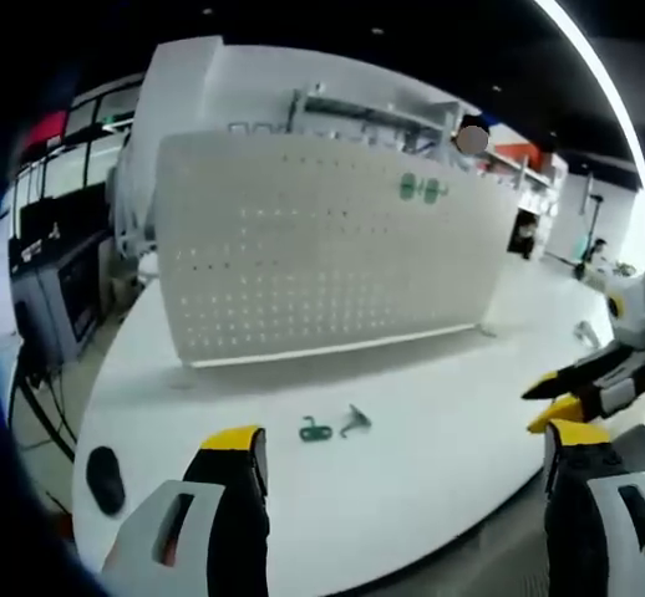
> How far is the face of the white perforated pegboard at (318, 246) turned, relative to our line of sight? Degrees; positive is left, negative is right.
-14
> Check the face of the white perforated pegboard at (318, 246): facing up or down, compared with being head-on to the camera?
Down
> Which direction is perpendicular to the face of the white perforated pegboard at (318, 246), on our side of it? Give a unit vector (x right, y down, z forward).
[0.26, 0.43, -0.86]
